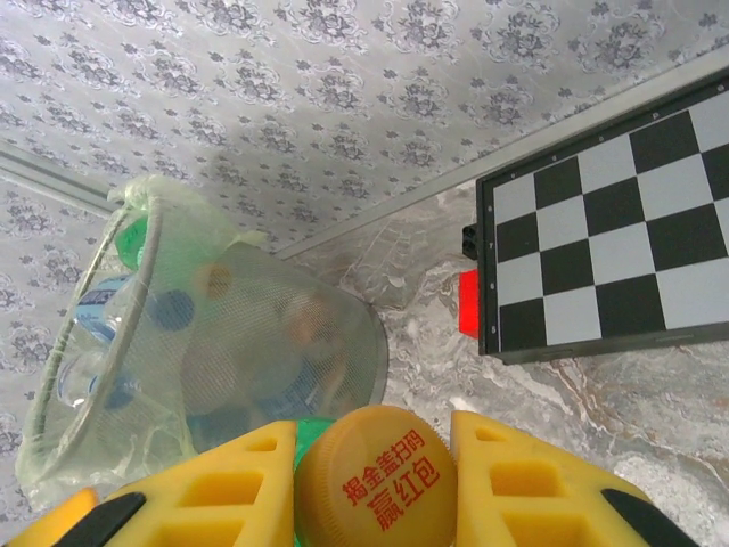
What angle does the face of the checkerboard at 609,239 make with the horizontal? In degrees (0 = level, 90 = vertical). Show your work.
Normal (right, down, forward): [-0.72, -0.34, -0.60]
Up: [-0.72, -0.34, -0.60]
Result: 0 deg
